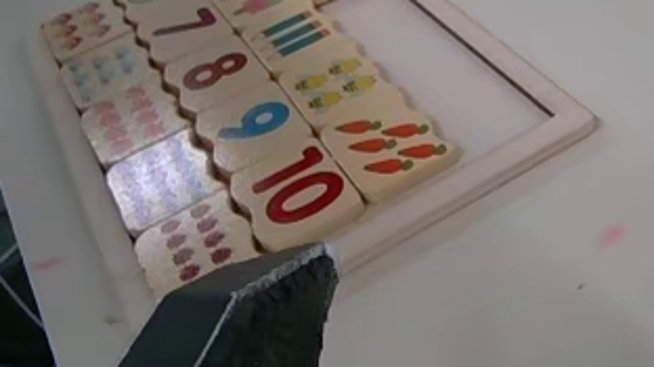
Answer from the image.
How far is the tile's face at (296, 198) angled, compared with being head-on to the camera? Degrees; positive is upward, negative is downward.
48
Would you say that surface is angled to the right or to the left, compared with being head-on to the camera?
Left.
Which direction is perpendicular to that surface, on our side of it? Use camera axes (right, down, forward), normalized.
(-0.32, -0.71, -0.63)
